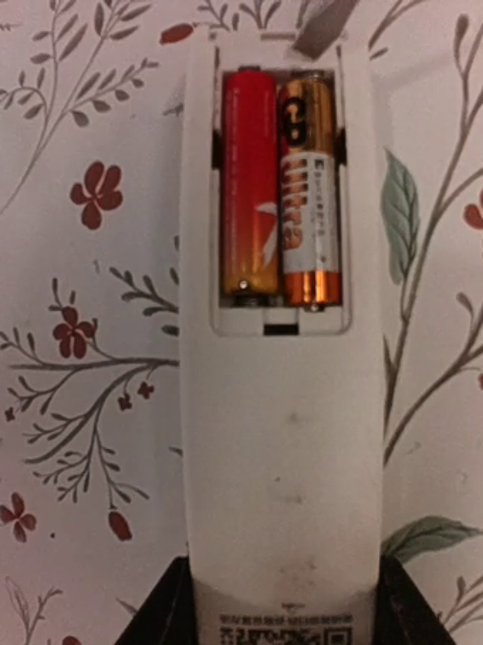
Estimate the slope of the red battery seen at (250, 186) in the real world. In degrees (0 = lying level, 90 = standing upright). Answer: 1°.
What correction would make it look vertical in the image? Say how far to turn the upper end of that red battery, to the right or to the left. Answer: 0°.
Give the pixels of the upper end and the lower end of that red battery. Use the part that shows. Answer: (252, 70) and (250, 303)
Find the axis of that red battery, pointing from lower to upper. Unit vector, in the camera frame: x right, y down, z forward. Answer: [0.00, -1.00, 0.02]
